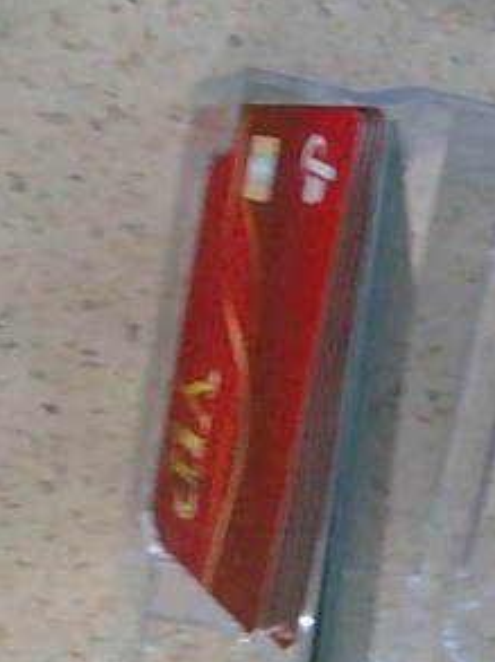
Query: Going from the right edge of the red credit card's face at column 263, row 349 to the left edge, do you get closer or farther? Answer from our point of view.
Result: Farther.
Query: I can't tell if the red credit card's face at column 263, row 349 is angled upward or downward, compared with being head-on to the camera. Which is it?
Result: Upward.
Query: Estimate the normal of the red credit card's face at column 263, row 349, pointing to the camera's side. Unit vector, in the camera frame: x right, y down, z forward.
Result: x=-0.86, y=-0.09, z=-0.50
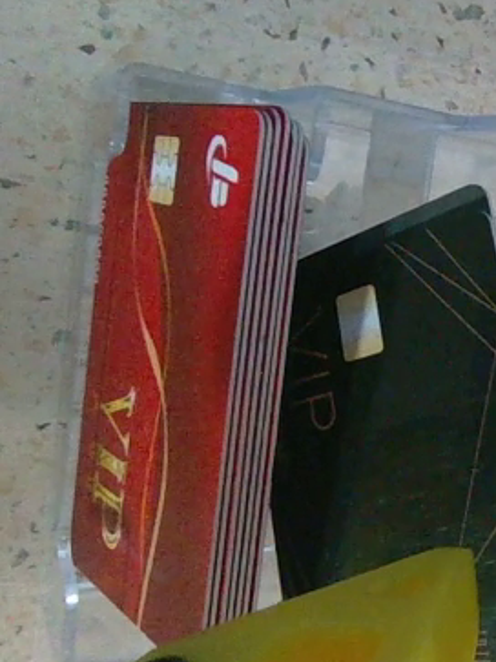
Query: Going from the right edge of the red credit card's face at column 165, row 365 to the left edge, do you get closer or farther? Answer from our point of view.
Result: Farther.
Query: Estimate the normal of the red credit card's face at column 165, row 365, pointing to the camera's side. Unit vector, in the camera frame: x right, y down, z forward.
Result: x=-0.87, y=0.00, z=-0.50
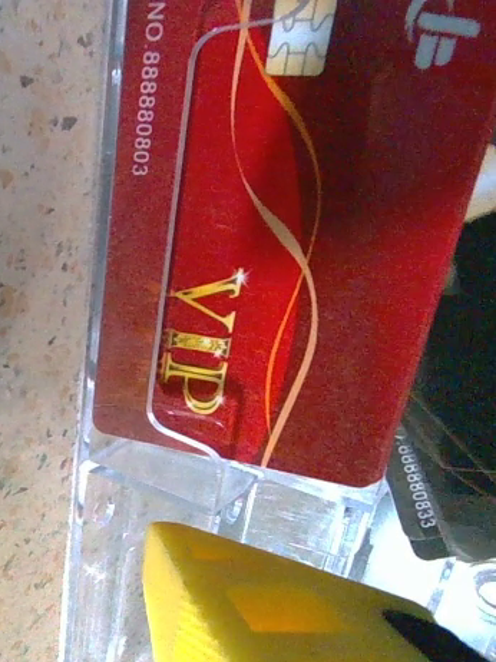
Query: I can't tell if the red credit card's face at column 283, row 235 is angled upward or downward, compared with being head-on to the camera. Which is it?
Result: Downward.
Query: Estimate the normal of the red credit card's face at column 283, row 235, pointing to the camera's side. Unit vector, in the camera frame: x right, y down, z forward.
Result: x=-0.04, y=0.32, z=-0.95
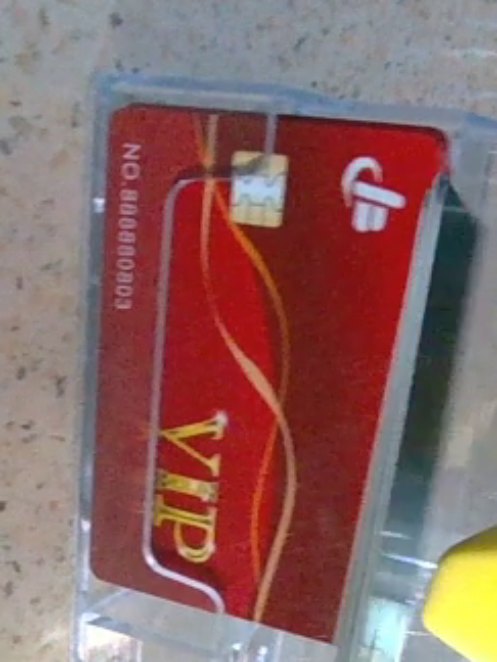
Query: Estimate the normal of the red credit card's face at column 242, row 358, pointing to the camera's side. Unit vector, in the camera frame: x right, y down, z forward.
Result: x=-0.16, y=0.17, z=-0.97
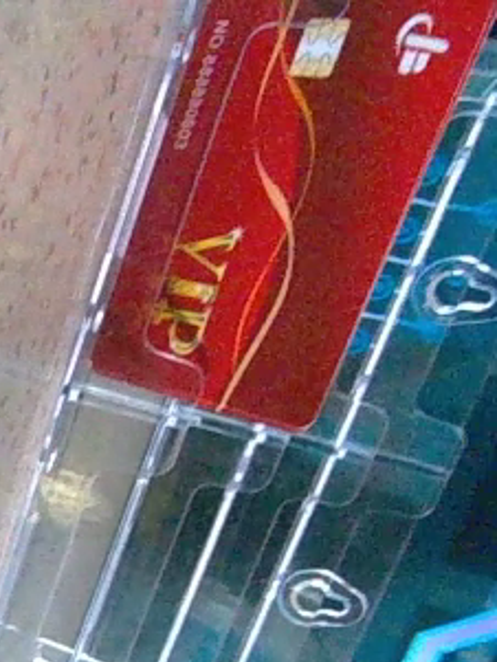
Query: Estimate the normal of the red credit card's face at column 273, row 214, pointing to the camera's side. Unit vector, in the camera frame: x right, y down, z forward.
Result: x=-0.09, y=-0.02, z=-1.00
